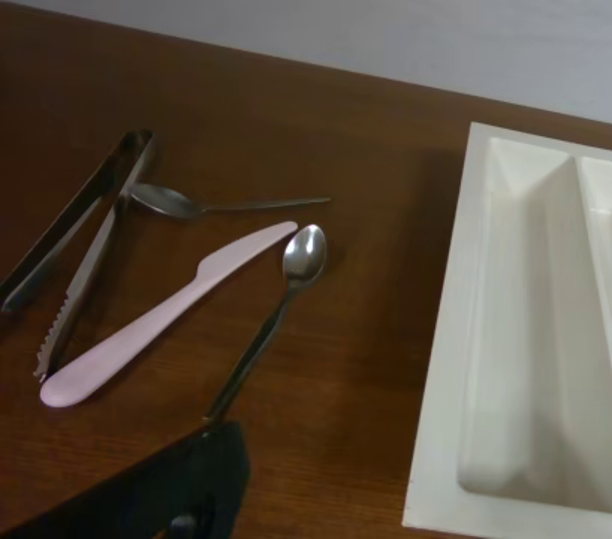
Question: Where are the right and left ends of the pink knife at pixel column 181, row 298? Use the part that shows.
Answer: column 286, row 213 and column 48, row 406

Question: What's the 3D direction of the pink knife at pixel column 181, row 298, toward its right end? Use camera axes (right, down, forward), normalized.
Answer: (0.54, -0.58, 0.61)

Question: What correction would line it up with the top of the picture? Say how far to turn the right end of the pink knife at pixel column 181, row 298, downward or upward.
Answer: Turn it down by 39°

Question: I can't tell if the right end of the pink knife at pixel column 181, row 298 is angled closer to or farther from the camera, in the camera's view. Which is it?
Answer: Farther

